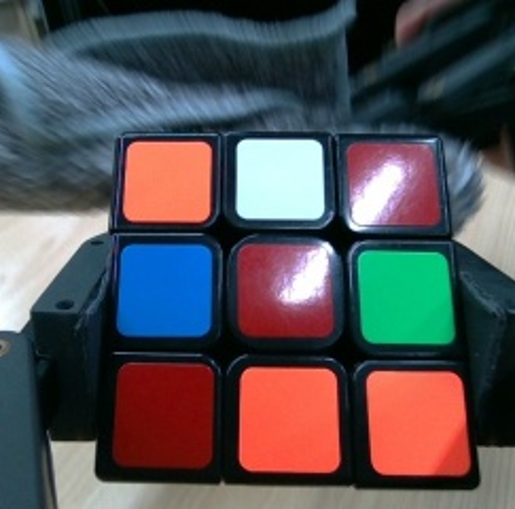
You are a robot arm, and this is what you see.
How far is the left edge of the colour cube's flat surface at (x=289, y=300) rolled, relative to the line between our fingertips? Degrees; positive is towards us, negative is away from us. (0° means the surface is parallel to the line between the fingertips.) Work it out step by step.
Normal (right, down, forward): [0.01, -0.28, -0.96]
Line between the fingertips: [1.00, 0.00, 0.08]
Result: -4
